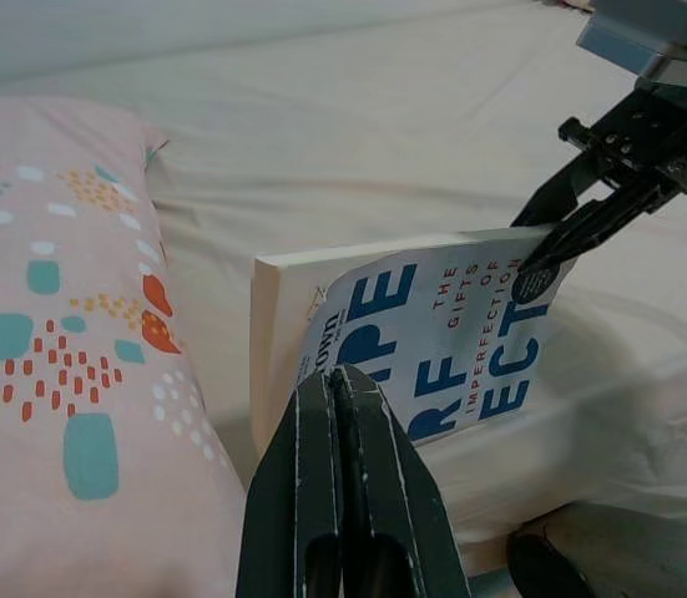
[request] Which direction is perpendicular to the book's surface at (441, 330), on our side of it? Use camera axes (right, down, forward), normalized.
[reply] x=0.52, y=0.45, z=-0.73
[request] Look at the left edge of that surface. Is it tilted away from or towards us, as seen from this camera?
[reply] towards
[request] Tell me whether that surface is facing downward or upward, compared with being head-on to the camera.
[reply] down
